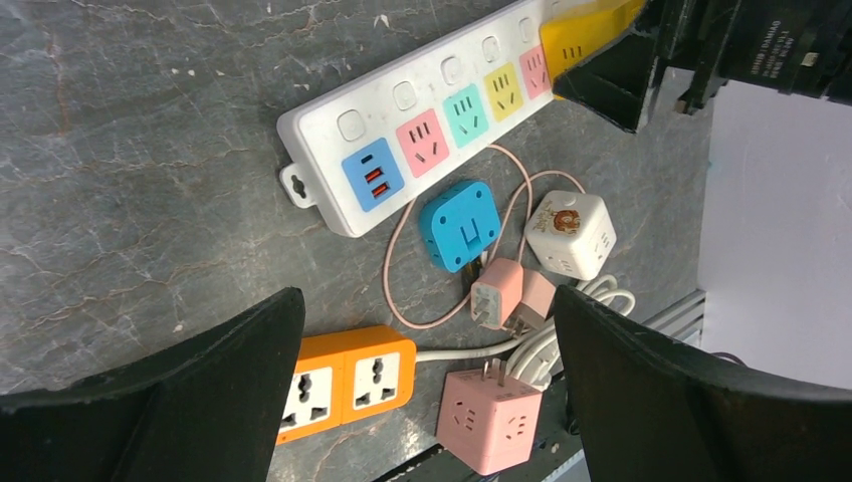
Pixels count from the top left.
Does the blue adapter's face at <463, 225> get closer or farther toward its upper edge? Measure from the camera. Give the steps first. Normal (right, down, forward): (0.62, 0.15, -0.77)
Result: Closer
